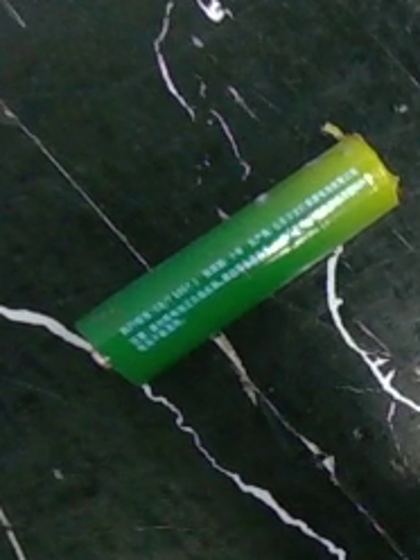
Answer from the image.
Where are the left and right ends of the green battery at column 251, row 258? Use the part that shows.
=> column 103, row 358 and column 388, row 165
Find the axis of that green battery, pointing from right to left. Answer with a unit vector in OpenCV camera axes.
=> (-0.79, 0.61, 0.03)
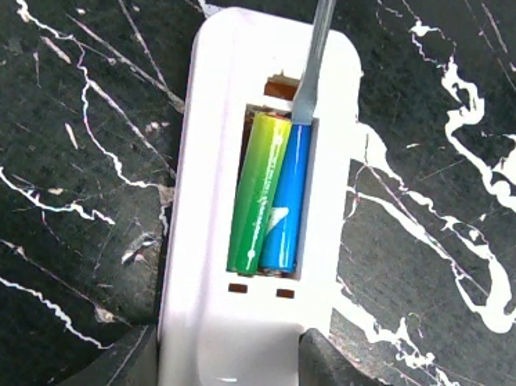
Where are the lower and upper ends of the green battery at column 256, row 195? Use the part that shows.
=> column 239, row 273 and column 273, row 114
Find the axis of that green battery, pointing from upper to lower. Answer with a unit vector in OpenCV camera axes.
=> (-0.21, 0.98, -0.05)
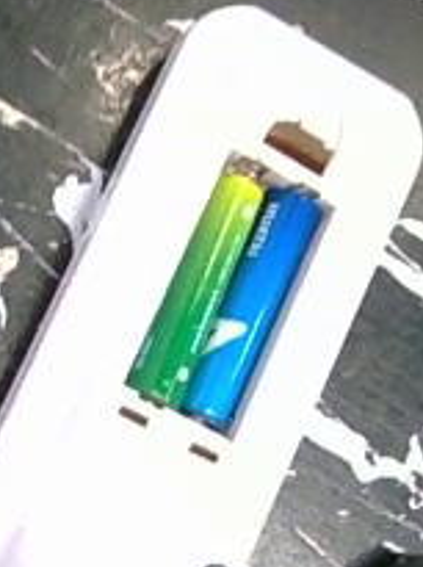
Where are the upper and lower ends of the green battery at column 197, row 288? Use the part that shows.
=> column 247, row 173 and column 150, row 399
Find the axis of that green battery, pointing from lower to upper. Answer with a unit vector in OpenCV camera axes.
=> (0.36, -0.87, 0.35)
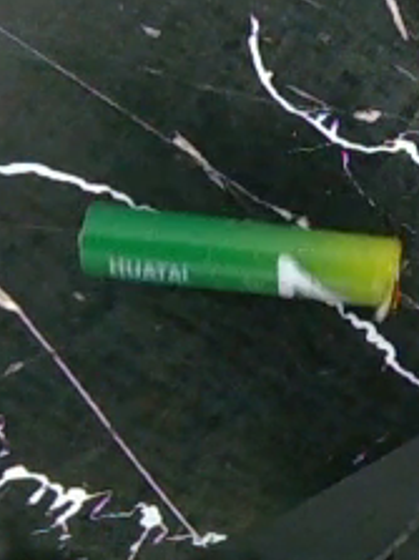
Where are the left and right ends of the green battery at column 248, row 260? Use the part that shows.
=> column 77, row 240 and column 400, row 276
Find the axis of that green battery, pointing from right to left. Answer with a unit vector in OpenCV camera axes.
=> (-0.97, -0.12, 0.22)
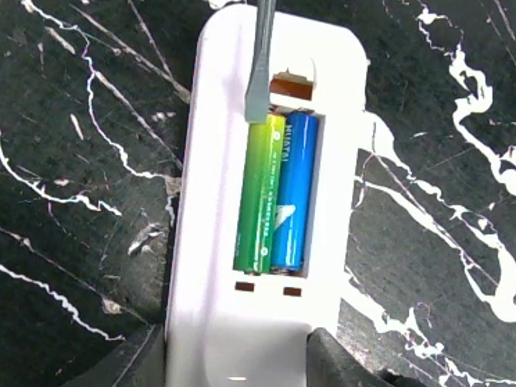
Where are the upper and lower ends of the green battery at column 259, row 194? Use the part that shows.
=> column 267, row 114 and column 250, row 271
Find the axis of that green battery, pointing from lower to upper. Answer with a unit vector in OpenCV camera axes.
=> (0.11, -0.99, 0.11)
